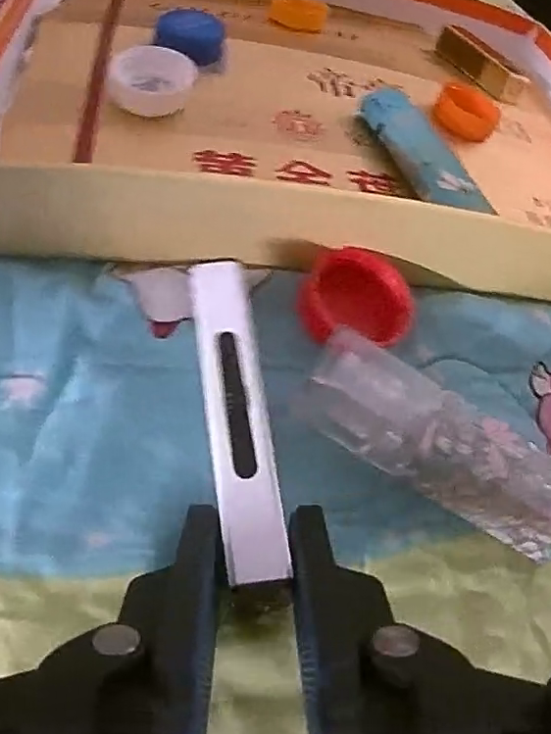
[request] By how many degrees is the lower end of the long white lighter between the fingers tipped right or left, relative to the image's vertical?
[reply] 7° right
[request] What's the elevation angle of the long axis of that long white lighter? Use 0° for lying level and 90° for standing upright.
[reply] 0°
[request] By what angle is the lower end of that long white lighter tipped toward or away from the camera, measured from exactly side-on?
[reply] 30° toward
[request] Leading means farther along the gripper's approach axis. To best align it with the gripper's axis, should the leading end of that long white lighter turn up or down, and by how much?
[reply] turn it 42° down
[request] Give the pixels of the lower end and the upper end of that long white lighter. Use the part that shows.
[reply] x=259, y=585 and x=219, y=261
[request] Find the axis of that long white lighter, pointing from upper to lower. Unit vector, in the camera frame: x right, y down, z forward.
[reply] [0.14, 0.83, -0.53]
